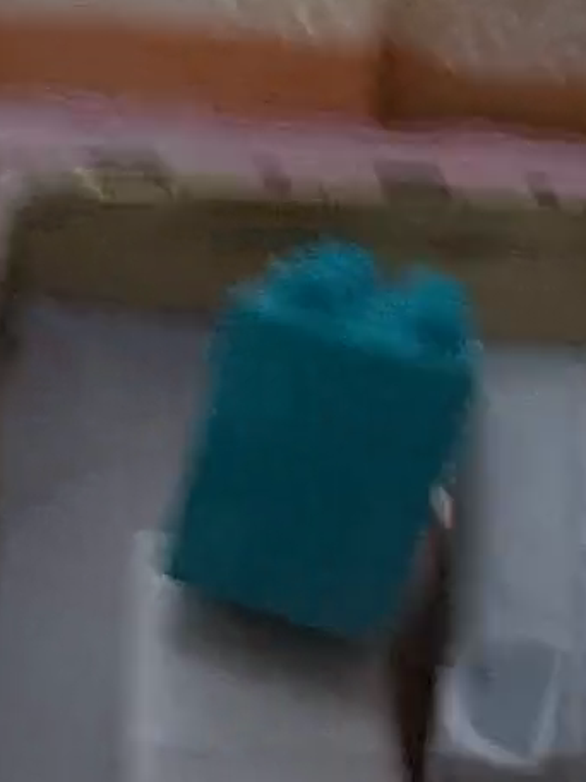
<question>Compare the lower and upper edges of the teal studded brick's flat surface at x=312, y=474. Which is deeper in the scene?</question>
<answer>The lower edge</answer>
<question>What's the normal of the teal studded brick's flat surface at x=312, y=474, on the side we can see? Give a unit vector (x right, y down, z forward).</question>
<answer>(-0.14, 0.25, -0.96)</answer>
